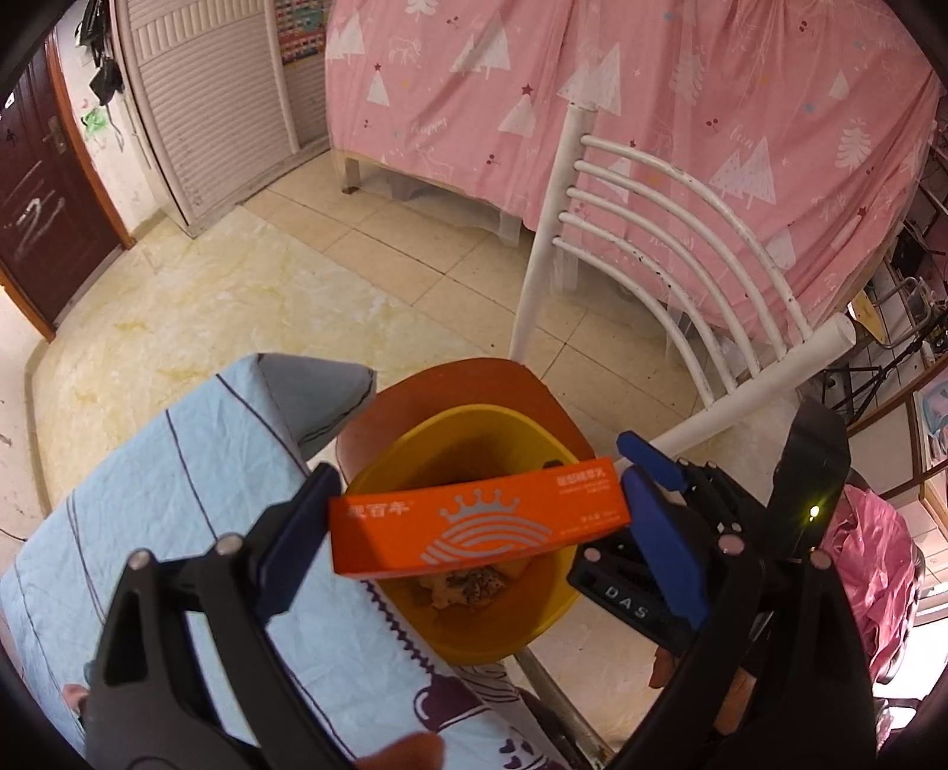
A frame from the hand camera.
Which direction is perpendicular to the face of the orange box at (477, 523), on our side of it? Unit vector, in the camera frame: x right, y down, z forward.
x=0.05, y=-0.53, z=-0.84
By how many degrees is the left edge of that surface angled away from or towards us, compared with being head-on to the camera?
Towards by 3 deg.
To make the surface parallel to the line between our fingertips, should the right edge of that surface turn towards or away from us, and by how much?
Turn it towards us by 3 deg.
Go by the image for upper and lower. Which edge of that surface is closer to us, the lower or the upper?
Lower.
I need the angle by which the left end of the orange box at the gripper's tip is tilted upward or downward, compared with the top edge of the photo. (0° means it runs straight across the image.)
Down by 11 deg.
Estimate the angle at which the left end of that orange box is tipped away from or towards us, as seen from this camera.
Towards by 6 deg.
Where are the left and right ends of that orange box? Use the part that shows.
(329, 545) and (623, 487)
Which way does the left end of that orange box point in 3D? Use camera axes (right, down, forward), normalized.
x=-0.98, y=0.15, z=-0.15
